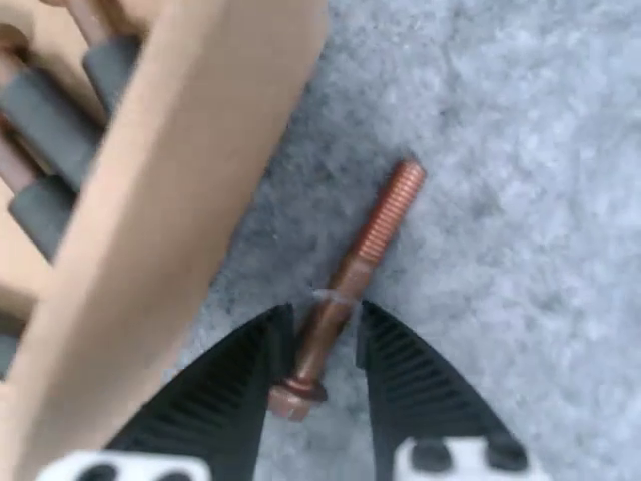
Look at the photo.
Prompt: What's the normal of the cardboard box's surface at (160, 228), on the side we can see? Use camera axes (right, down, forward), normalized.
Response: x=0.88, y=0.47, z=-0.07

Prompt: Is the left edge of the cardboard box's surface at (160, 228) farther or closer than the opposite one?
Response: Closer.

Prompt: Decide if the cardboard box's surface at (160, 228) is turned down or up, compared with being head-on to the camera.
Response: Down.

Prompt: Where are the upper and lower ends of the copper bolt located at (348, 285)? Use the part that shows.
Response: (415, 160) and (279, 414)

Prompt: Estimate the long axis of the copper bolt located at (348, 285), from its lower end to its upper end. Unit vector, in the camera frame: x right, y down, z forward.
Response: x=0.46, y=-0.88, z=-0.08

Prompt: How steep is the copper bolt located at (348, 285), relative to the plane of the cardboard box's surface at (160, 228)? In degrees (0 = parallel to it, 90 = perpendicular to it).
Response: 0 deg.

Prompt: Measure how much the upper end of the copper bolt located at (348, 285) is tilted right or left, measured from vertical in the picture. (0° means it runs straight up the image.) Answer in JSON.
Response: {"direction": "right", "degrees": 28}

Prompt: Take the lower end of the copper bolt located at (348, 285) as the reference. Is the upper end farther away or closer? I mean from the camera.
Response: Closer.

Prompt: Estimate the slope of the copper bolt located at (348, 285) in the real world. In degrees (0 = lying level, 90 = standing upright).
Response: 4 deg.

